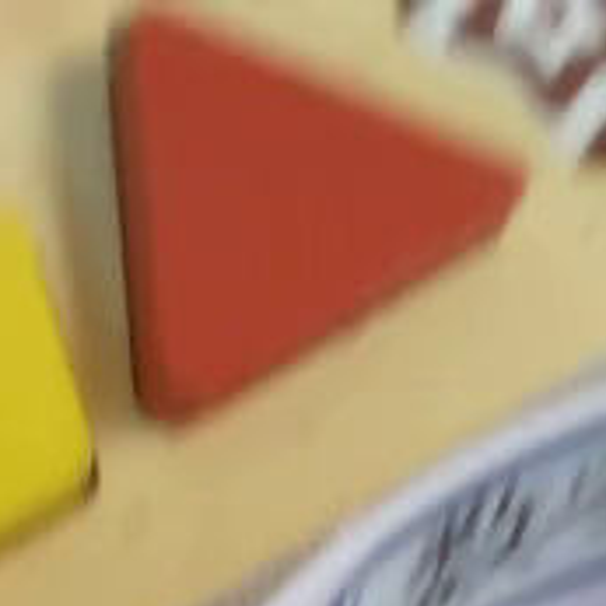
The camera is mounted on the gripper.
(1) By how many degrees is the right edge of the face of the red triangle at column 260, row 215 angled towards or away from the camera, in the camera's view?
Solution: 12 degrees away.
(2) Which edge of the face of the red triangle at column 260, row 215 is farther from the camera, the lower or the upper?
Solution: Upper.
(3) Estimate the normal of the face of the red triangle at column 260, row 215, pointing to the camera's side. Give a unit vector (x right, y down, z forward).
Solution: [0.20, -0.42, -0.89]
